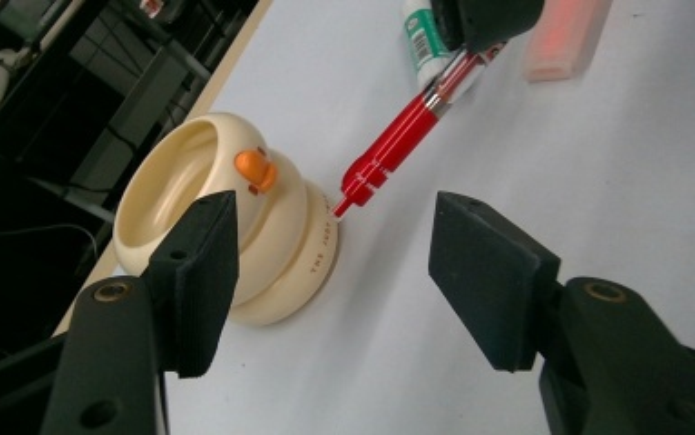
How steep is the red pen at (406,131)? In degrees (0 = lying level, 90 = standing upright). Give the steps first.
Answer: Ends: upper (494,36); lower (332,212)
Axis, lower to upper (right, down, forward): (0.67, -0.73, -0.14)
Up: (-0.51, -0.46, -0.72)
Result: 6°
